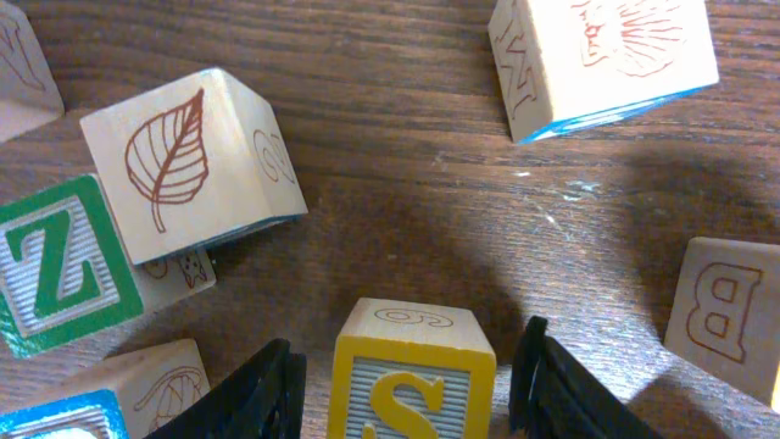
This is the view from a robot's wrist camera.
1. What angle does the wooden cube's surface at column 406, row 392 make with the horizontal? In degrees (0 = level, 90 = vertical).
1°
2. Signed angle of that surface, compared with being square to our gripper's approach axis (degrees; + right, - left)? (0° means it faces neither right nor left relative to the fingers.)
-3
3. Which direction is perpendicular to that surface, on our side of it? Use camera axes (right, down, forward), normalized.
(-0.05, 0.03, -1.00)
